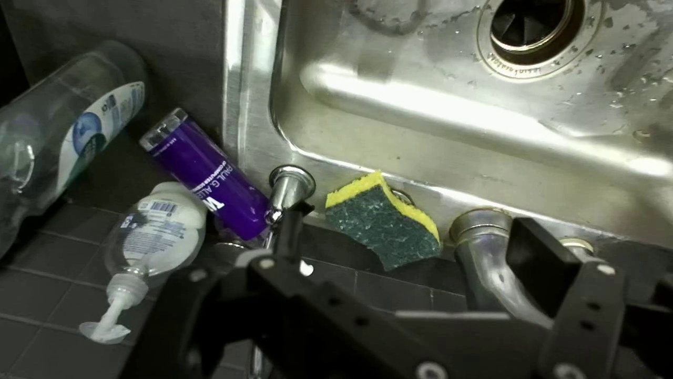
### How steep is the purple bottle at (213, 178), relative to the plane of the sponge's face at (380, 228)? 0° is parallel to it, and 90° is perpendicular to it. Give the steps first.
Ends: upper (159, 121); lower (262, 231)
Axis, lower to upper (right, down, forward): (-0.57, -0.72, -0.39)
Other normal: (-0.15, 0.68, -0.72)
Result: 7°.

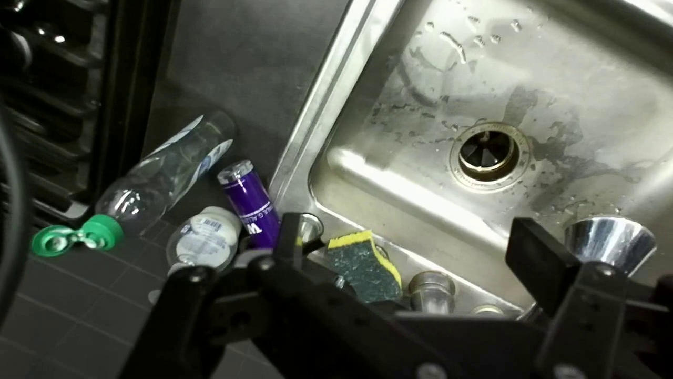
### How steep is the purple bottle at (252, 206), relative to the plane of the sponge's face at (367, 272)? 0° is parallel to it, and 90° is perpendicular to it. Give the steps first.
Ends: lower (274, 247); upper (231, 165)
Axis, upper to lower (right, down, forward): (0.39, 0.87, 0.30)
Other normal: (-0.19, 0.48, -0.85)
Result: 5°.

